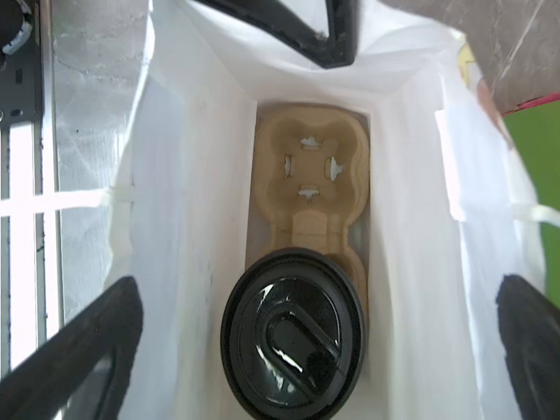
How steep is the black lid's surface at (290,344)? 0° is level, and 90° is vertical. 8 deg
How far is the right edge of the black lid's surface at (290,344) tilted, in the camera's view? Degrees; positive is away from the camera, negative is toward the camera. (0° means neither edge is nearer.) -6
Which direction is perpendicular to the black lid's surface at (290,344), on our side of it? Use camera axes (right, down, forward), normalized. x=-0.14, y=0.01, z=-0.99
